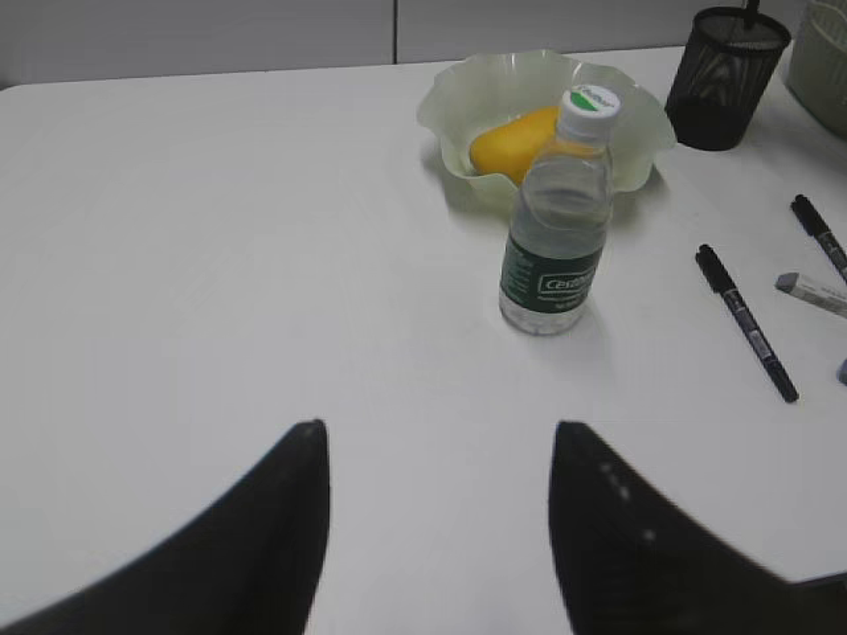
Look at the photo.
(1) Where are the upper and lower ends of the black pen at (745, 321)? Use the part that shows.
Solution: (699, 246) and (794, 400)
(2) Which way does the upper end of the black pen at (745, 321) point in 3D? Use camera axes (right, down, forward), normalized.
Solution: [-0.15, -0.76, 0.63]
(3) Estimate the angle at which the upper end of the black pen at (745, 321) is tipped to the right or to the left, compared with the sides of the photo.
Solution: 32° to the left
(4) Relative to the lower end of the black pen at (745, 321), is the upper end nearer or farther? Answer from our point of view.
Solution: Farther
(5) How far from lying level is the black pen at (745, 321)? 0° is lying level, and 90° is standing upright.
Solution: 1°
